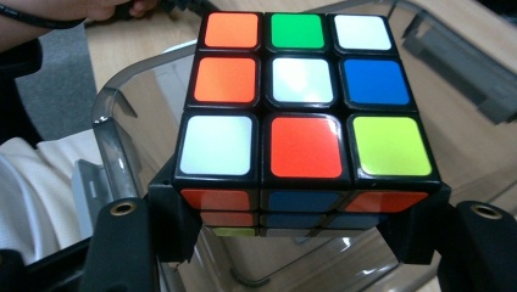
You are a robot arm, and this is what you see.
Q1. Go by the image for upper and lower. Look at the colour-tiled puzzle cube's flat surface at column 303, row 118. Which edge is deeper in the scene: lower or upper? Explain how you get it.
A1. Normal (right, down, forward): (-0.01, -0.44, -0.90)
Result: the upper edge

